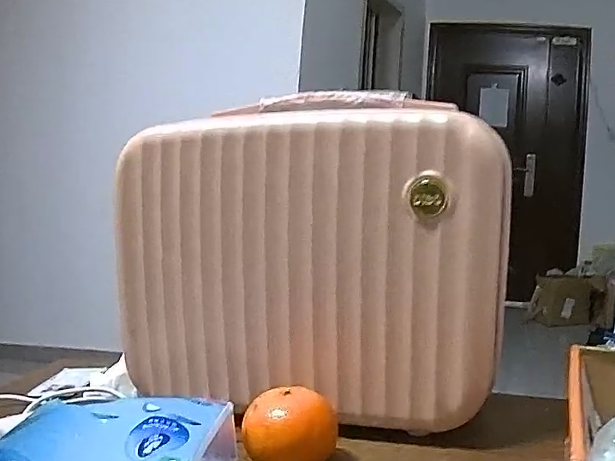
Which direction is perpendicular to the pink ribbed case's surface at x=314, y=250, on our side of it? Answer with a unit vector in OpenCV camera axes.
x=-0.34, y=0.08, z=-0.94
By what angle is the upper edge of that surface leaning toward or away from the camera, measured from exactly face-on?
6 degrees toward
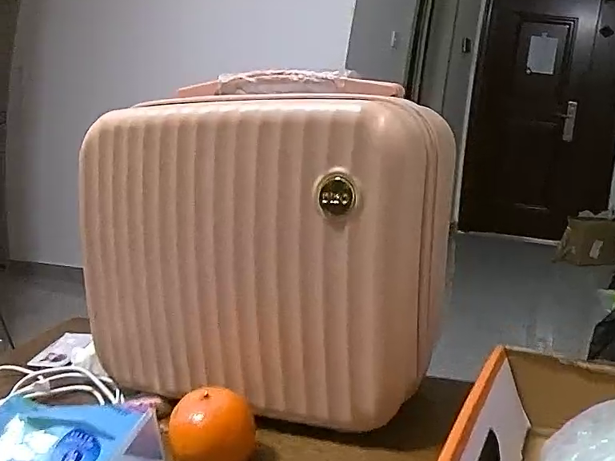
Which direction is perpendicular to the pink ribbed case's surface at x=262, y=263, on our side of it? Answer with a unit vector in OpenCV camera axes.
x=-0.43, y=0.18, z=-0.88
